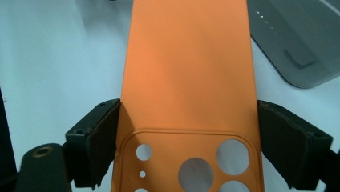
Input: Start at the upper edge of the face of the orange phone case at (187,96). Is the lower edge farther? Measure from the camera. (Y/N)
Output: N
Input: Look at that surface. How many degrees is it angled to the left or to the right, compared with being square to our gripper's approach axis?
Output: 1° left.
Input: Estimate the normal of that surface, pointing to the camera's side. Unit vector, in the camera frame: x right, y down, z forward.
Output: [0.00, -0.19, -0.98]
